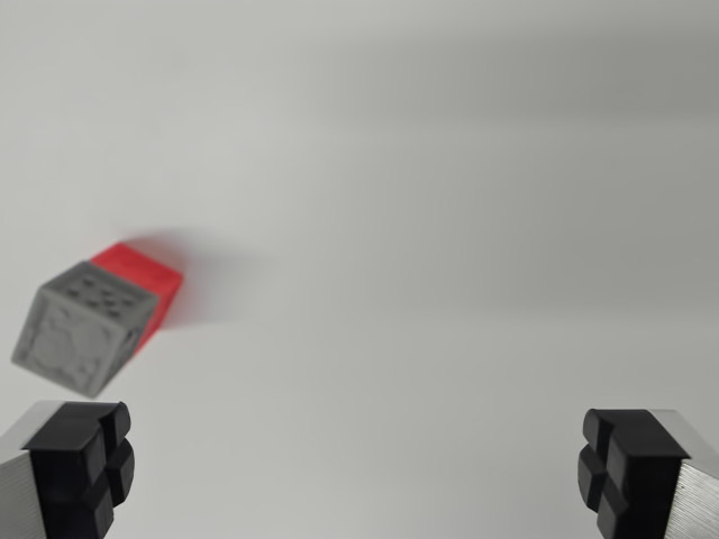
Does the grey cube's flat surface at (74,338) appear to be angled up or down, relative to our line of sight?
down
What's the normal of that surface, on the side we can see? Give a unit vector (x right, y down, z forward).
[-0.03, 0.27, -0.96]
